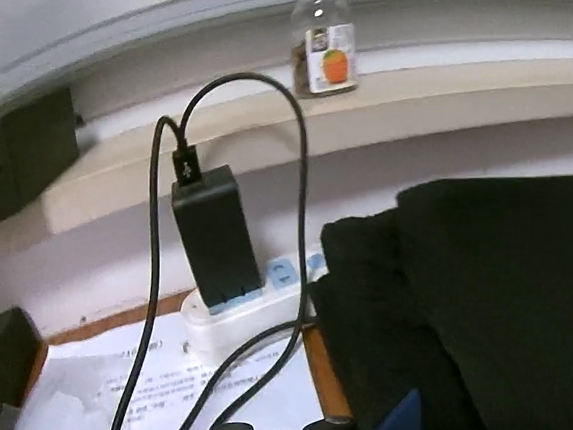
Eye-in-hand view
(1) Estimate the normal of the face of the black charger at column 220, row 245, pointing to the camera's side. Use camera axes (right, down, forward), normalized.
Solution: x=0.26, y=0.33, z=-0.91
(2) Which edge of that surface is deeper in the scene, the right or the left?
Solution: The right edge
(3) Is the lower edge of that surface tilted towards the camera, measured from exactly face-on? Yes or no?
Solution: No
